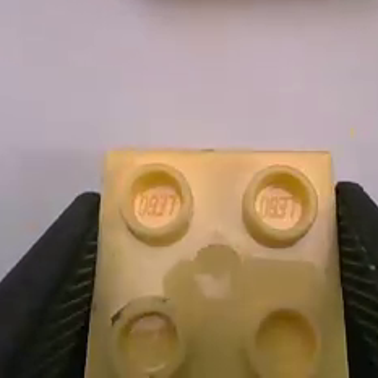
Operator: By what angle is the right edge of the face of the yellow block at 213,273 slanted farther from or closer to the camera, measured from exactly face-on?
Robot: closer by 2°
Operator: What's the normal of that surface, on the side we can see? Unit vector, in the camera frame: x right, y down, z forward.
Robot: x=-0.06, y=-0.14, z=-0.99
